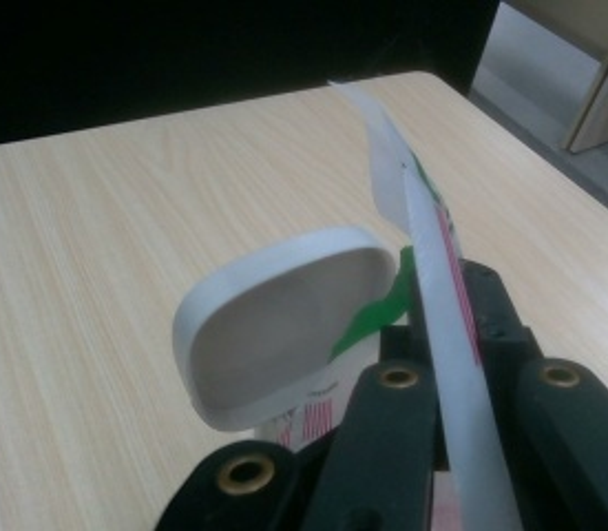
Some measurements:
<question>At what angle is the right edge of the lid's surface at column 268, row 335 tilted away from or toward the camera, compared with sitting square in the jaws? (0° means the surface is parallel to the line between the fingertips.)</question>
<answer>40 degrees away from the camera</answer>
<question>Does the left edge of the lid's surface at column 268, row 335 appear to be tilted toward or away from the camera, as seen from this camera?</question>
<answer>Toward the camera</answer>
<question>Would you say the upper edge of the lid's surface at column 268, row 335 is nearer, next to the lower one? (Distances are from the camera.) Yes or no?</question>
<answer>Yes</answer>
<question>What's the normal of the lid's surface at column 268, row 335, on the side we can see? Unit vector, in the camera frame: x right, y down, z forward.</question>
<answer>(0.53, 0.63, -0.56)</answer>
